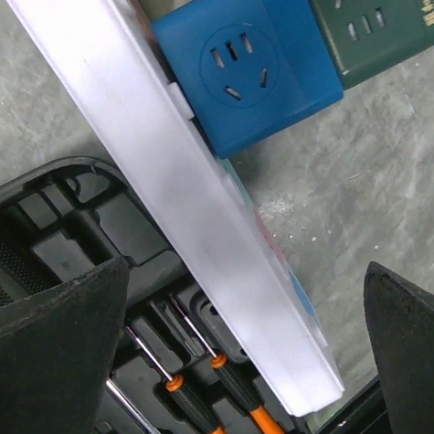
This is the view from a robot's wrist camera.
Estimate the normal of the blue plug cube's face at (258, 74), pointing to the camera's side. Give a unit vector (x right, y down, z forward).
[-0.03, 0.29, -0.96]
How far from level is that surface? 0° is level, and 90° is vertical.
6°.
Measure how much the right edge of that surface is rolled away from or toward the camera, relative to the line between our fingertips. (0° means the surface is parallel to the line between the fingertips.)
Away from the camera by 5°.
